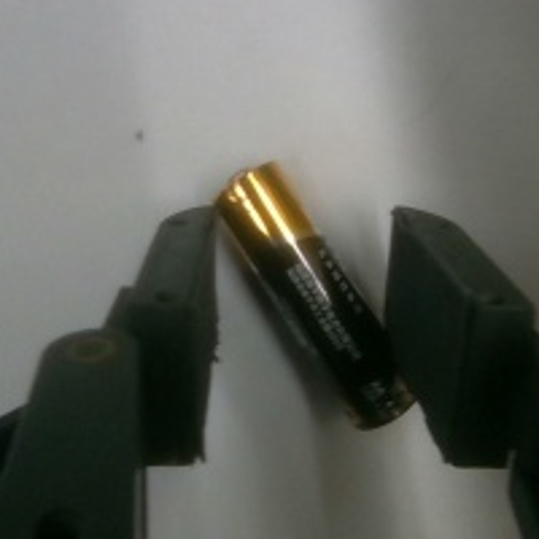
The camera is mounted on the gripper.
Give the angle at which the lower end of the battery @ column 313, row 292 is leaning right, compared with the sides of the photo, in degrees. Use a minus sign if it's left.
33
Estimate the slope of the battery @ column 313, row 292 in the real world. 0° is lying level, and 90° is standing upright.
3 degrees
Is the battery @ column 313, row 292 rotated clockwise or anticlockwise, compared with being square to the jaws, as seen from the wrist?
Anticlockwise
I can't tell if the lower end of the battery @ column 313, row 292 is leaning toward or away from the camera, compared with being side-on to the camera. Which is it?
Away
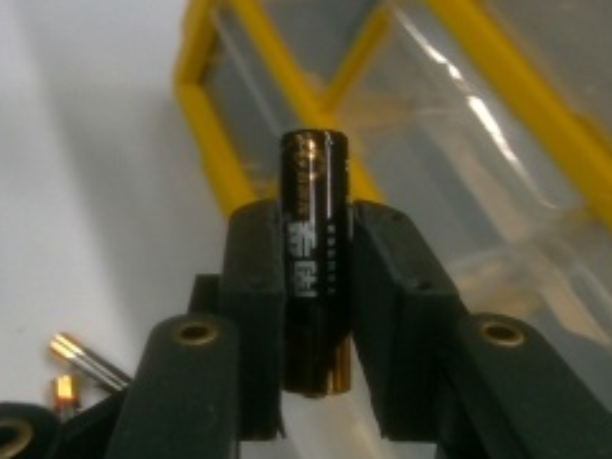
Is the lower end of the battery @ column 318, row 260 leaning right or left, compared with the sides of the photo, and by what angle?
Right by 2 degrees
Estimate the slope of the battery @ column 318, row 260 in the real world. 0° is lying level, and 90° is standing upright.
19 degrees
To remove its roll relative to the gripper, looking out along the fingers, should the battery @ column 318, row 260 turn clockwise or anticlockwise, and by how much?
Turn it clockwise by 1 degree
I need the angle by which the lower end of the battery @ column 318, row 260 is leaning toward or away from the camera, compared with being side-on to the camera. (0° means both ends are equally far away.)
Toward by 11 degrees
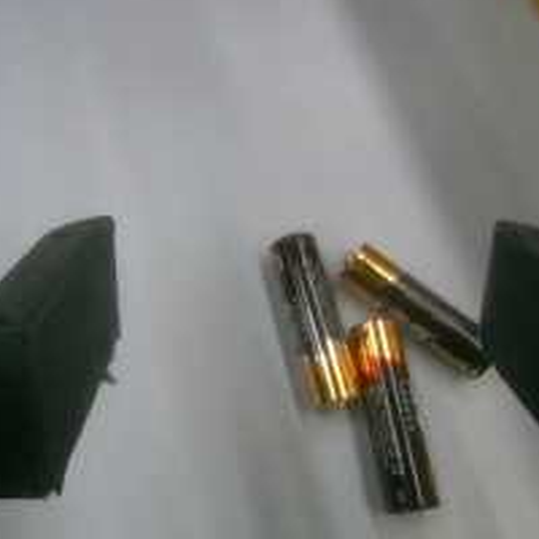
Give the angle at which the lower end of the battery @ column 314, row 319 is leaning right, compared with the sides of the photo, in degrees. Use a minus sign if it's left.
16
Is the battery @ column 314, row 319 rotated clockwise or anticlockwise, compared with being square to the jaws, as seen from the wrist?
Anticlockwise
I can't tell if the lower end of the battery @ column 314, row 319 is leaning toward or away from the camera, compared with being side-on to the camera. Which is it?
Toward
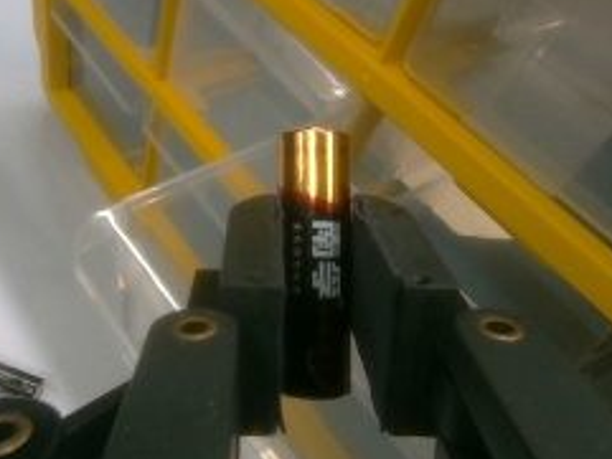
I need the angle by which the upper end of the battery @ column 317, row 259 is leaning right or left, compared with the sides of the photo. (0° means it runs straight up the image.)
0 degrees
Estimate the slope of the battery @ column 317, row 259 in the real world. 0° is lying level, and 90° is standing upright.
32 degrees
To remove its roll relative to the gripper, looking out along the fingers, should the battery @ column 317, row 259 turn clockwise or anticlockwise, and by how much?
0 degrees
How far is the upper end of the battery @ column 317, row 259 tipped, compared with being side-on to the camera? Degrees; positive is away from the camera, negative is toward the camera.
3
